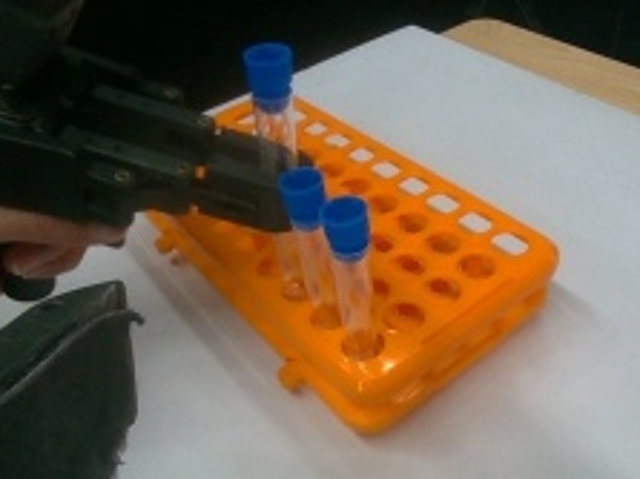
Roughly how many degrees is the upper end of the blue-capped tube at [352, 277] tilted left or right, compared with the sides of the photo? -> left by 8°
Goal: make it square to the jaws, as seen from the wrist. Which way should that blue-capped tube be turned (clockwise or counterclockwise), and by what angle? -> turn it clockwise by 6°
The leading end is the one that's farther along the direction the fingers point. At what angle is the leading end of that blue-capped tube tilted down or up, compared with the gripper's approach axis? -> down by 62°
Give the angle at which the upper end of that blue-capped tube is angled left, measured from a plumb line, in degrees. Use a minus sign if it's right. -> -1
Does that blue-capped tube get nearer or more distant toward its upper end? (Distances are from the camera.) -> nearer
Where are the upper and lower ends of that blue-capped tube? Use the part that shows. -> [341, 196] and [363, 358]
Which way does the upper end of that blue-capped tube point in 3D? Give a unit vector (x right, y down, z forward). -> [-0.13, -0.73, -0.67]
